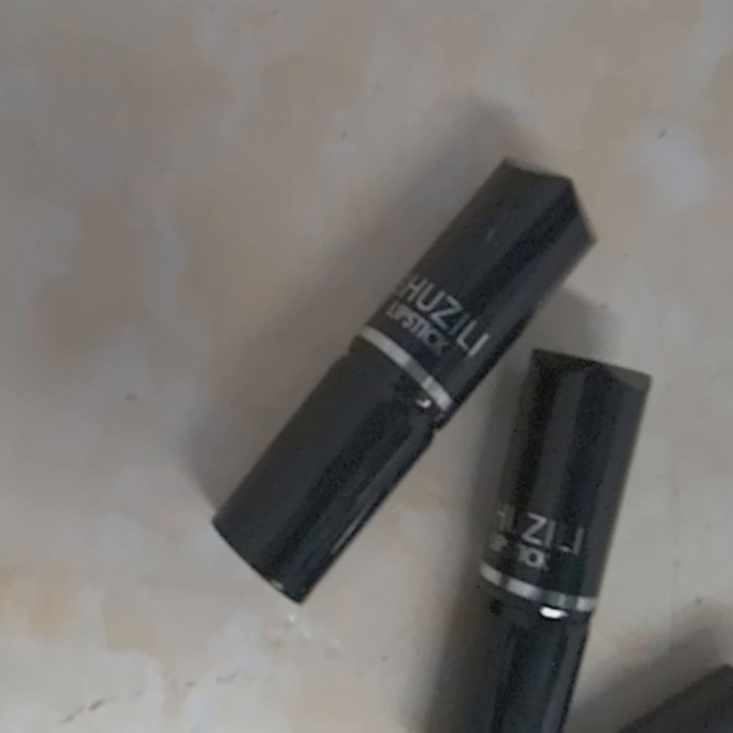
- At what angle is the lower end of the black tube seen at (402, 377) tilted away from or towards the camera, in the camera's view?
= Towards the camera by 7 degrees.
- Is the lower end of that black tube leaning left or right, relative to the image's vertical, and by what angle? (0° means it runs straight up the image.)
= Left by 38 degrees.
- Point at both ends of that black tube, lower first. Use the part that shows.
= (253, 568) and (561, 175)
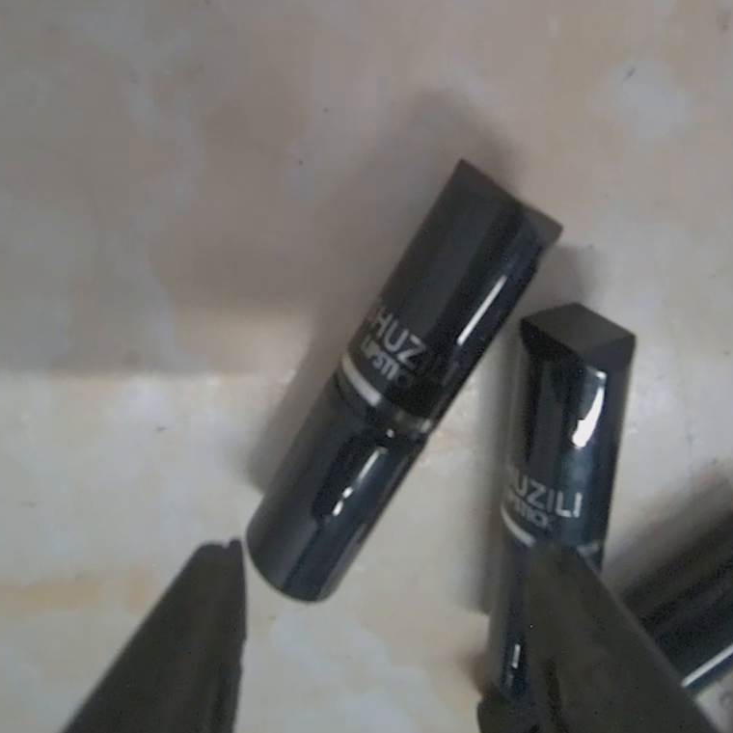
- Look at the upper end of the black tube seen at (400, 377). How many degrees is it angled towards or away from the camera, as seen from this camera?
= Towards the camera by 23 degrees.
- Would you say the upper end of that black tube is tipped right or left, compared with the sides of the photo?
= Right.
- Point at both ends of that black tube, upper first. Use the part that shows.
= (512, 192) and (274, 586)
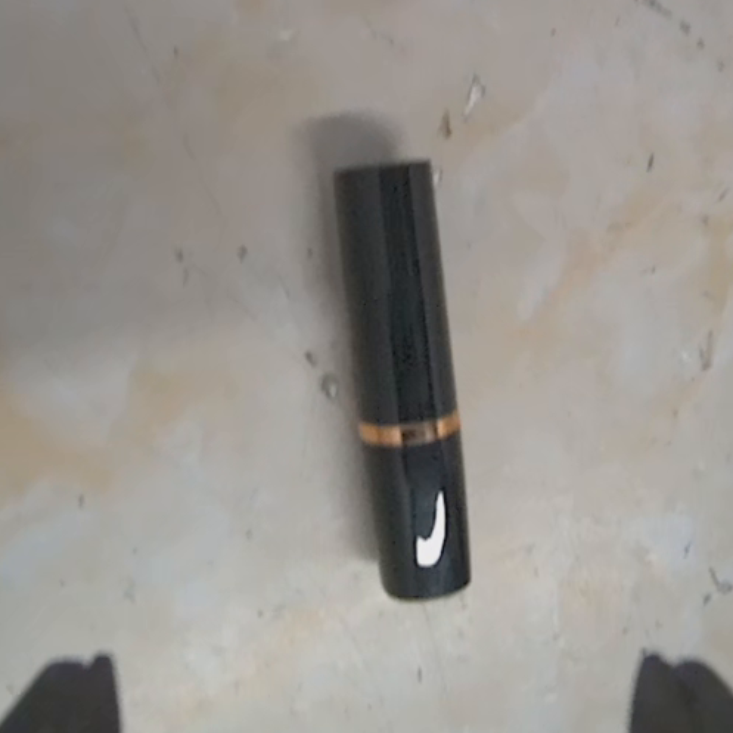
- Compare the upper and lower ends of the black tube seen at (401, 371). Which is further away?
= The lower end.
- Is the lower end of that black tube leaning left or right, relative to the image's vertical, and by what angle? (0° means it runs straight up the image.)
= Right by 6 degrees.
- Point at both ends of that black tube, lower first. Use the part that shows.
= (426, 598) and (380, 164)
